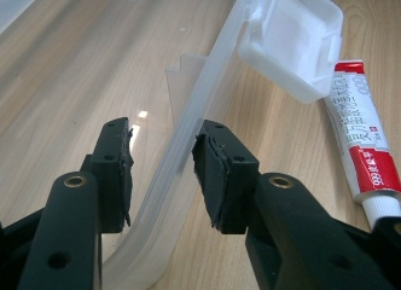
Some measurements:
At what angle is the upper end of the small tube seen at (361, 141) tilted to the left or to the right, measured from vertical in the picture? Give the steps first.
Ends: upper (339, 62); lower (387, 227)
Result: left by 16°
